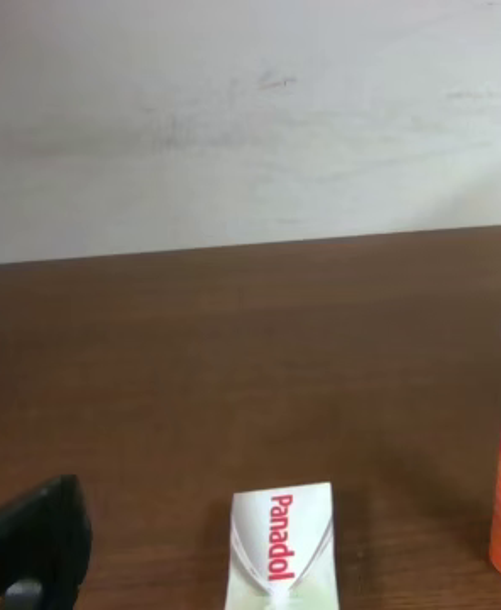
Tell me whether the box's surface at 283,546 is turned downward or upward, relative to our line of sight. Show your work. Normal (right, down, forward): [-0.13, -0.88, -0.46]
Result: Upward.
